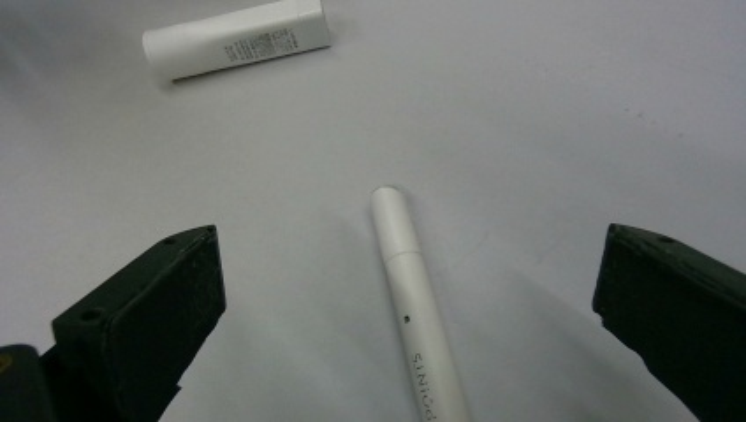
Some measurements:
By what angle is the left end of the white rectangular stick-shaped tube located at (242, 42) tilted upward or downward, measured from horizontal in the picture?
10° down
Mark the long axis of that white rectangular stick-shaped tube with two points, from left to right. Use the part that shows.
(146, 59) and (329, 26)
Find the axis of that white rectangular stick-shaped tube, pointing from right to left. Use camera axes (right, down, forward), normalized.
x=-0.98, y=0.17, z=-0.01
